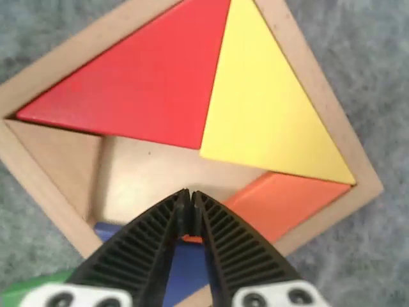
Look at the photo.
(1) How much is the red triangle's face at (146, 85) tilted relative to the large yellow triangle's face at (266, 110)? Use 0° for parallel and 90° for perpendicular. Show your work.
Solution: Normal (right, down, forward): [0.09, 0.16, -0.98]
Other normal: [0.11, 0.18, -0.98]
Result: 2°
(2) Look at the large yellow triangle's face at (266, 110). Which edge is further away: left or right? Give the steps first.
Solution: Normal (right, down, forward): [0.11, 0.18, -0.98]
Result: Right
